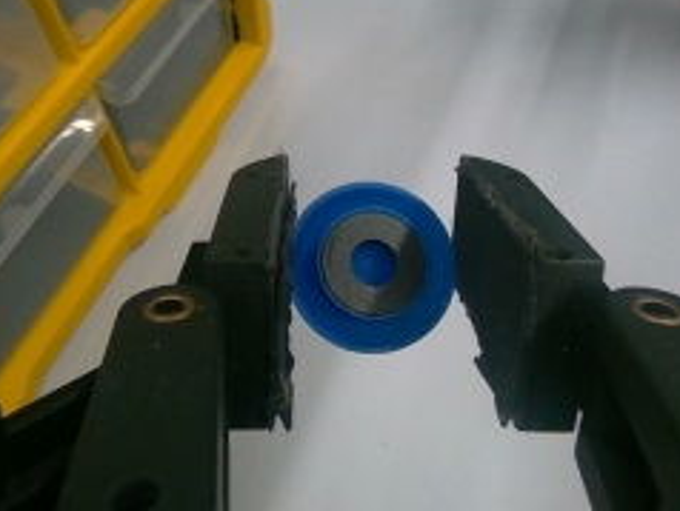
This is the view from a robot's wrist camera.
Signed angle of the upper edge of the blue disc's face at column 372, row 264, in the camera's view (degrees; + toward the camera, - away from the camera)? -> -6
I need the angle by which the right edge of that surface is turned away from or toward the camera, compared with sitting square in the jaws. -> 0°
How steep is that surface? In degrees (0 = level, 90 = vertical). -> 19°
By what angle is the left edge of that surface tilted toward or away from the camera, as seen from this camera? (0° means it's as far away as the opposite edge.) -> 5° toward the camera
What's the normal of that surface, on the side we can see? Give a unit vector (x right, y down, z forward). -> x=0.03, y=-0.11, z=-0.99
